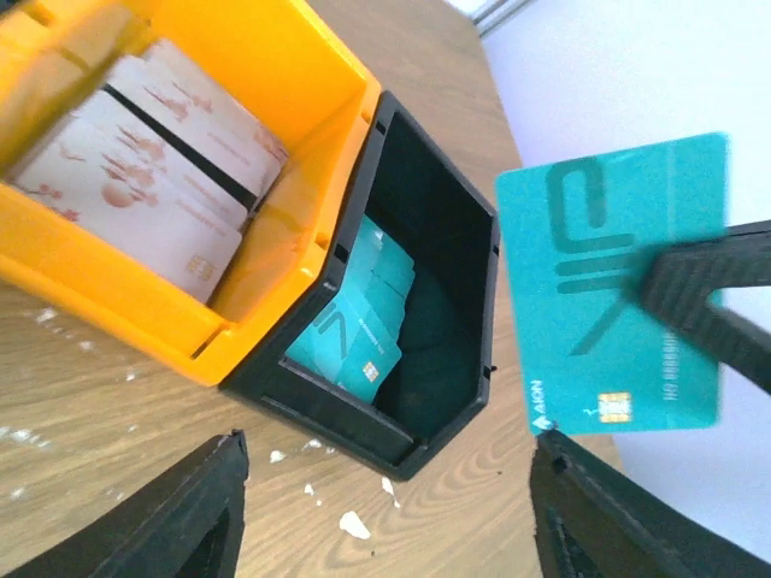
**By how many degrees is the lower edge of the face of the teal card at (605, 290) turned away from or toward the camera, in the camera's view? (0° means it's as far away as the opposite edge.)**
22 deg away

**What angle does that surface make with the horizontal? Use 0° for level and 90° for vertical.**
70 deg

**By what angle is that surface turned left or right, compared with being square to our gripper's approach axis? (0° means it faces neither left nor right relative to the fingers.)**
10 deg left

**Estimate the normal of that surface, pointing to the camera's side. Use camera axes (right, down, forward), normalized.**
(-0.18, 0.37, -0.91)

